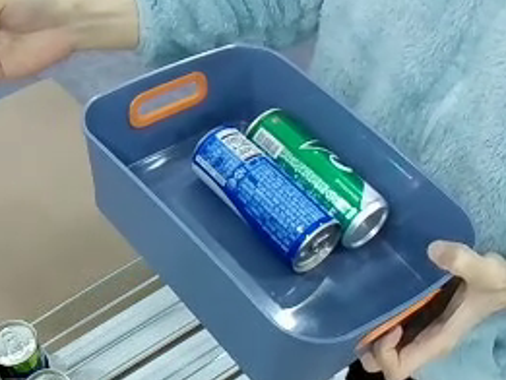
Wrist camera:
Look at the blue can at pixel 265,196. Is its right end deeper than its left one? no
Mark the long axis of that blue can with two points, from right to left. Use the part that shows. 327,255 and 201,139
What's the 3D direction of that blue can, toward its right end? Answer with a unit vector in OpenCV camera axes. [0.65, 0.60, -0.46]
